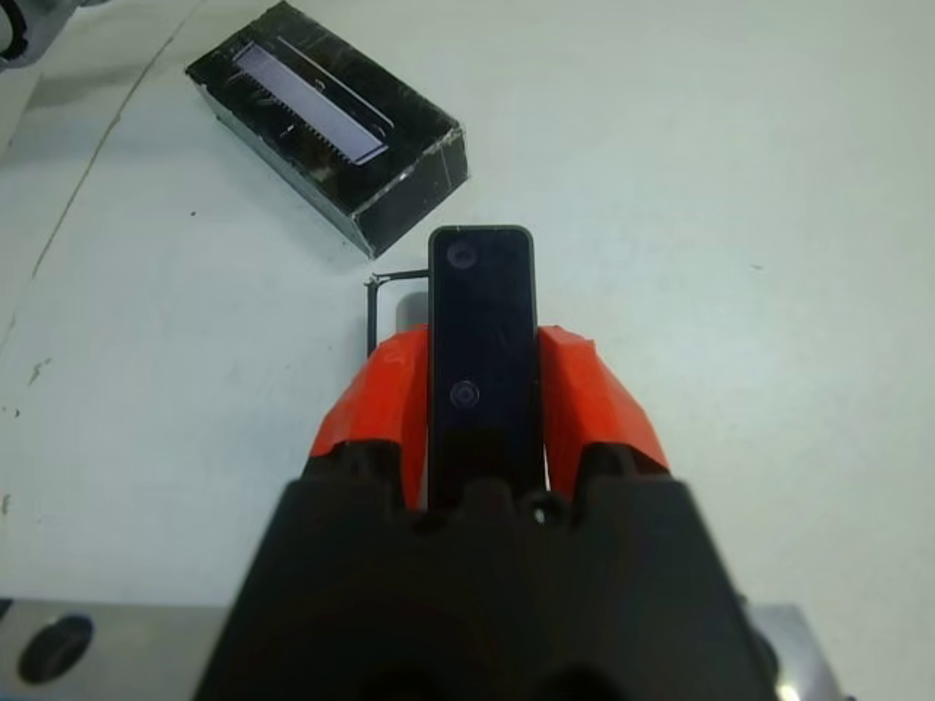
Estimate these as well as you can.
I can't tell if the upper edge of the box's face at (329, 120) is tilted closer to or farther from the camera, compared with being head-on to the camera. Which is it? farther
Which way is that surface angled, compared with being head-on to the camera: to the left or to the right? left
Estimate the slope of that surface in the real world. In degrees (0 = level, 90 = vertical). 1°
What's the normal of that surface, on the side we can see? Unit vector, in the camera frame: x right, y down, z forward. x=-0.10, y=-0.35, z=-0.93
